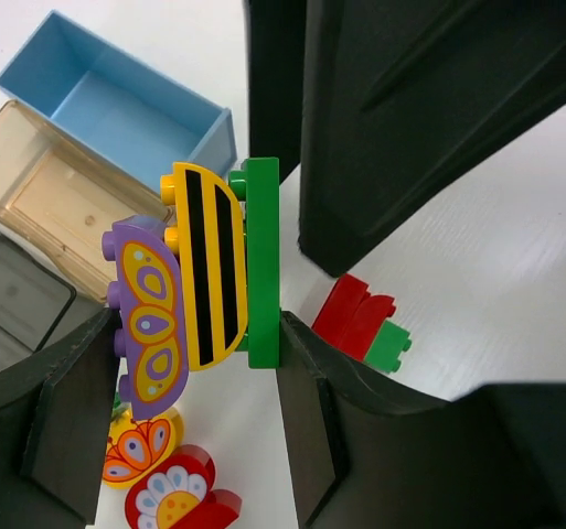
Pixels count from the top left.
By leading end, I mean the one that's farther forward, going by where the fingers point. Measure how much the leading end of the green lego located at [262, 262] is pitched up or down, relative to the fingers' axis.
50° up.
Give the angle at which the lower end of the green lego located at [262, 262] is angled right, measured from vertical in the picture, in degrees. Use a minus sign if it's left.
3
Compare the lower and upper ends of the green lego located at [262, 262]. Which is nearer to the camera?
Upper.
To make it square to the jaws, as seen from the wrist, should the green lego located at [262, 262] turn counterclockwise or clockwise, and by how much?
Turn it 4° clockwise.
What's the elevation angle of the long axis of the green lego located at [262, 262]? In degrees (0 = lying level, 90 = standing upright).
21°.
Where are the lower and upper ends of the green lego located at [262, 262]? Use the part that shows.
[267, 367] and [258, 158]
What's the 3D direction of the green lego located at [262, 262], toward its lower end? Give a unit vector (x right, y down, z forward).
[0.04, 0.98, 0.17]
